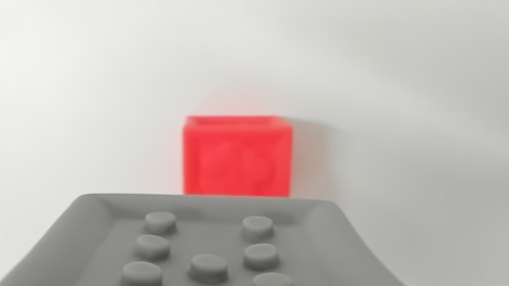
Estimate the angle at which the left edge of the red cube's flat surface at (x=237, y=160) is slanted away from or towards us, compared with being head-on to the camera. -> Towards us by 2 deg
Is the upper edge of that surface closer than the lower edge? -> Yes
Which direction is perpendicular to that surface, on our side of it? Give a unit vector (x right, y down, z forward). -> [0.07, 0.12, -0.99]
